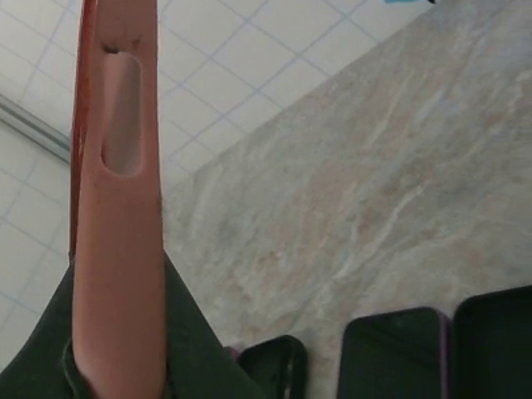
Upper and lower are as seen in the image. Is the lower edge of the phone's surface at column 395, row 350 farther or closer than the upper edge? closer
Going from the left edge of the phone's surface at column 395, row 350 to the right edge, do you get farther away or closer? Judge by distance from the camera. closer
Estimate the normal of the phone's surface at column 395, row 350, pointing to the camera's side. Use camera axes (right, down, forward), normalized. x=-0.78, y=-0.45, z=-0.44
